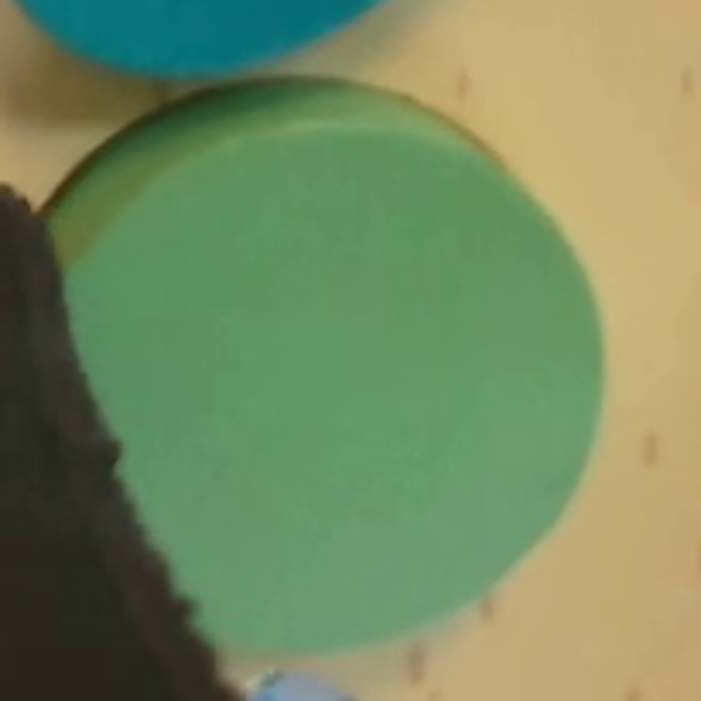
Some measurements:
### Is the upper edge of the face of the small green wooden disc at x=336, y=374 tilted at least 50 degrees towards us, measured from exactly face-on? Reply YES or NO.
NO

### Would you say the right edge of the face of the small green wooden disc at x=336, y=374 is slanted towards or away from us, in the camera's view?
Away

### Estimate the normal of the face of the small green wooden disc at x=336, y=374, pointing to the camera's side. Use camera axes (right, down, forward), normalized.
[0.27, 0.40, -0.87]

